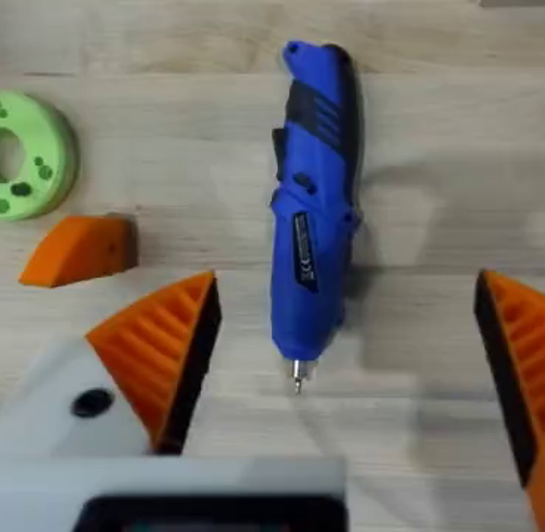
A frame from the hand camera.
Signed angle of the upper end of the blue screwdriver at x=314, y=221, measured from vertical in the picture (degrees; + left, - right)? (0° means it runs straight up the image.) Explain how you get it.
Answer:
Ends: upper x=331, y=44; lower x=297, y=392
Result: -5
